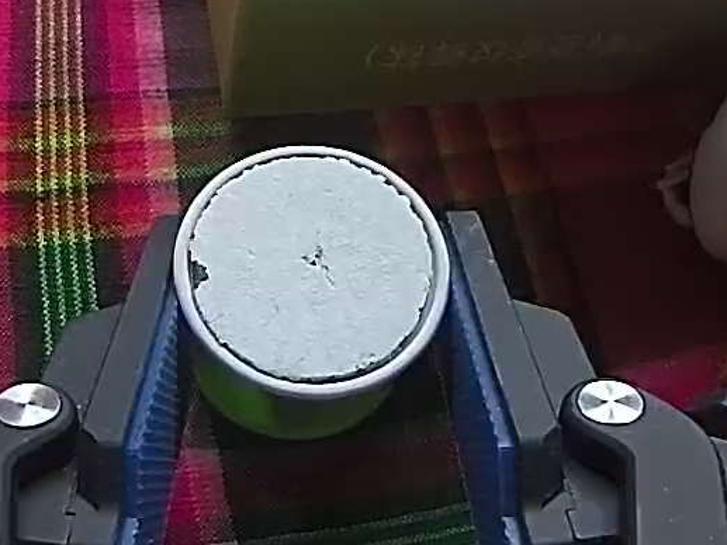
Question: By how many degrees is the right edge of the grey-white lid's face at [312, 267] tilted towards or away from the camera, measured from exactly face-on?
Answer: away by 5°

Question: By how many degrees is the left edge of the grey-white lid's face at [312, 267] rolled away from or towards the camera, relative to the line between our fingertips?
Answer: towards by 4°

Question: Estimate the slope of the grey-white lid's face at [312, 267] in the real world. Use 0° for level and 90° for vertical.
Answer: 5°

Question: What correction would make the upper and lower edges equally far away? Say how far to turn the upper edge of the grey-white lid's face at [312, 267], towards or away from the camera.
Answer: turn it towards the camera by 22°

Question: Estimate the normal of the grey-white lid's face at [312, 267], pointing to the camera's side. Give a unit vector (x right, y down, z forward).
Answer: [0.13, -0.37, -0.92]

